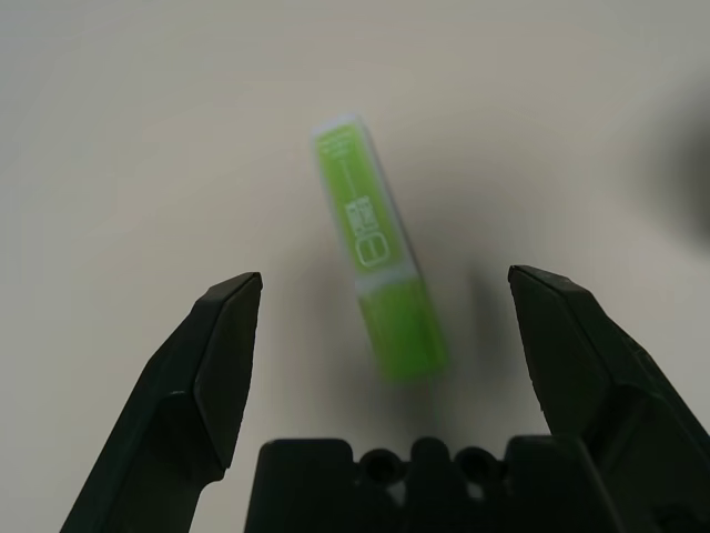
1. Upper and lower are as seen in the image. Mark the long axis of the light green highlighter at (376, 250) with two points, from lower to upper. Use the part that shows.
(419, 377) and (333, 120)
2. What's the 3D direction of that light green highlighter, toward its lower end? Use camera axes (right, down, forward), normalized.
(0.29, 0.92, -0.25)
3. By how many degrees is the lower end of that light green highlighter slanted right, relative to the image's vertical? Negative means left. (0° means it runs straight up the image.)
19
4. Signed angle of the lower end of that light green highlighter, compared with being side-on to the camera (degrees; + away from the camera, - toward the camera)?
-17
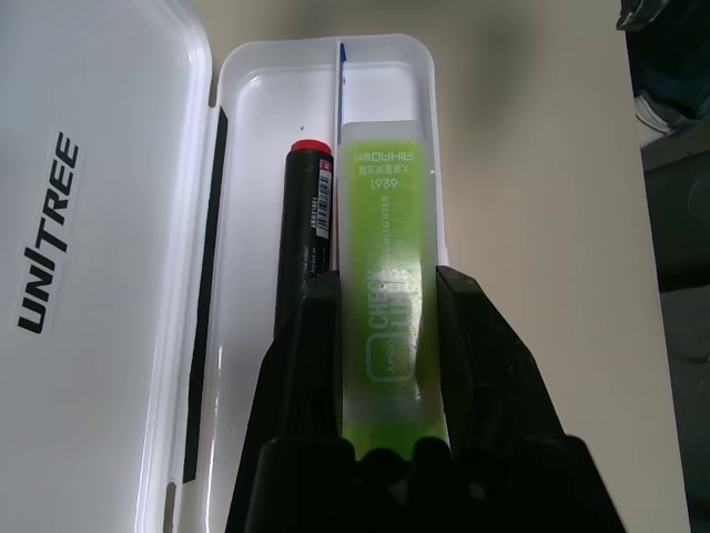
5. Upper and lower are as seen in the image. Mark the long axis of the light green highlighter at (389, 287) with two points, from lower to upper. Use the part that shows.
(394, 458) and (383, 121)
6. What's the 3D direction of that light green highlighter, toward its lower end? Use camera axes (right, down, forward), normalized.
(0.02, 0.98, -0.20)
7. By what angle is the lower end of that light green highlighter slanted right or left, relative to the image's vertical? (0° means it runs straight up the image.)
right by 2 deg
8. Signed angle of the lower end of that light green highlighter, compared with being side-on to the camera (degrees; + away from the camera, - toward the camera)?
-10
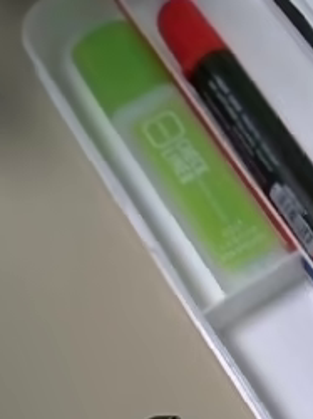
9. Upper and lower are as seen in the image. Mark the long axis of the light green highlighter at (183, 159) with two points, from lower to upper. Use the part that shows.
(258, 271) and (95, 29)
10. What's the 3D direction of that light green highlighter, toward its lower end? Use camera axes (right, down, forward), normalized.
(0.44, 0.70, -0.57)
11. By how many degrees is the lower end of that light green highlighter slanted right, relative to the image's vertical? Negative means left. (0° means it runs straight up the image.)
34
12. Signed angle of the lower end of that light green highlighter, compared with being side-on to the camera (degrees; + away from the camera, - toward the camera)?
-38
